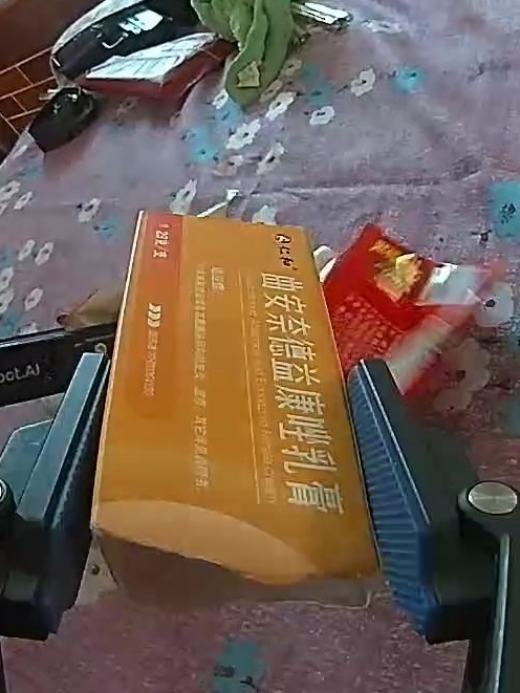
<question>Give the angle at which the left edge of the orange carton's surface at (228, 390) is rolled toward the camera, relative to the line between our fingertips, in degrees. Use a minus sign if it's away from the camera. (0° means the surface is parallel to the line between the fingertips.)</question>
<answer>11</answer>
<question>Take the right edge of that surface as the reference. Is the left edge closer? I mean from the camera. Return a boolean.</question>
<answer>true</answer>
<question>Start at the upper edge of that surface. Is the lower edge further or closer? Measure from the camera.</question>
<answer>closer</answer>
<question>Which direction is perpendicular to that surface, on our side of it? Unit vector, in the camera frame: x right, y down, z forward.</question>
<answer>x=0.22, y=-0.75, z=-0.63</answer>
